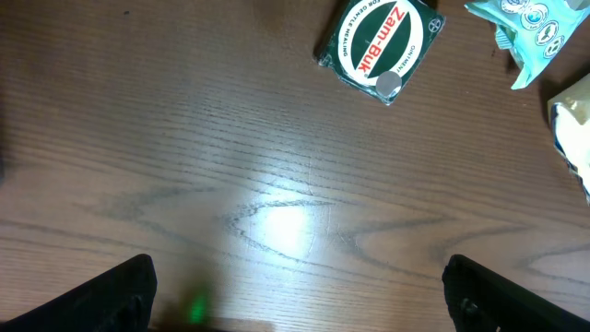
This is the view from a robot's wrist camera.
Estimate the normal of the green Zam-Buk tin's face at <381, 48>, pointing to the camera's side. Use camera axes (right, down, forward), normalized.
x=-0.01, y=0.47, z=-0.88
